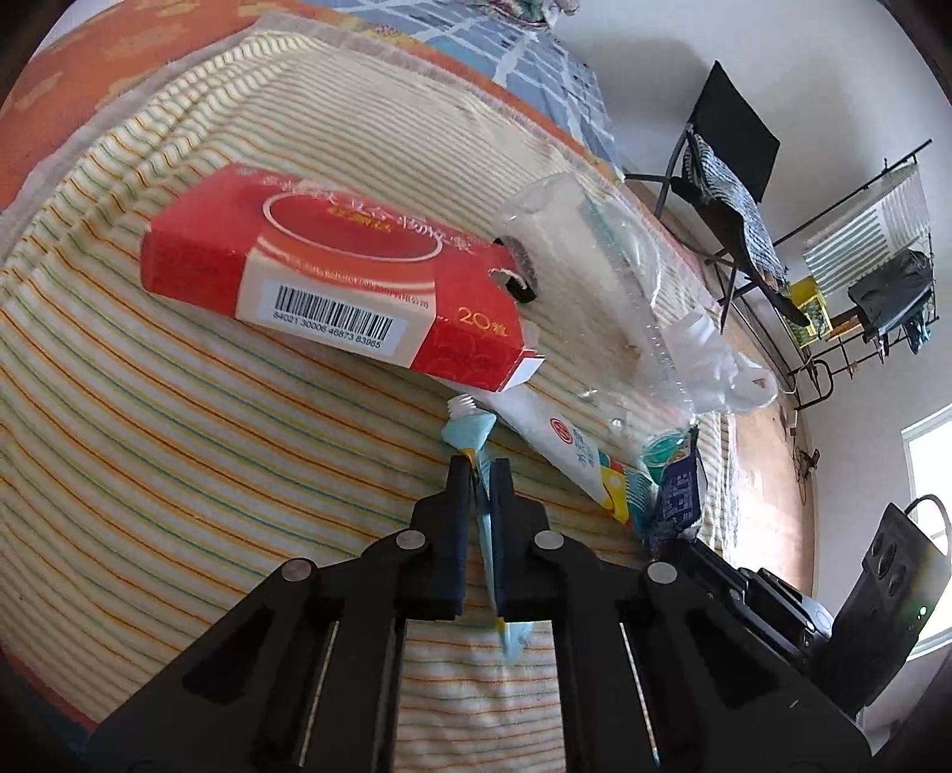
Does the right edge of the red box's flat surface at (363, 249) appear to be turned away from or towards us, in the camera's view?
Away from us
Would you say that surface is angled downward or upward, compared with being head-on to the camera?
Upward
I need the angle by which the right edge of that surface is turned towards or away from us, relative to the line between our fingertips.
29° away from us
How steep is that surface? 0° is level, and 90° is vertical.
19°
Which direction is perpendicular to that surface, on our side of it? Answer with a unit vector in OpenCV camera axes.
(0.50, -0.58, -0.65)
